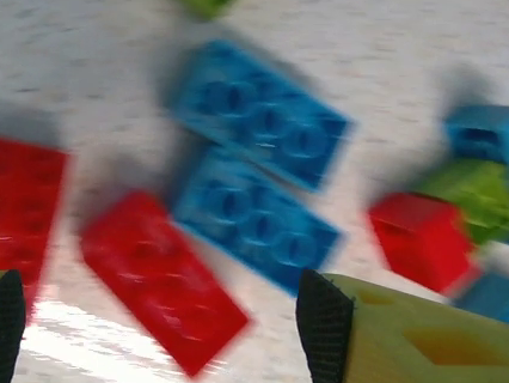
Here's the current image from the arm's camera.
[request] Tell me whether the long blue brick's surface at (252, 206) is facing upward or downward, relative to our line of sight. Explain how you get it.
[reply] Normal (right, down, forward): [0.47, 0.16, -0.87]
Result: down
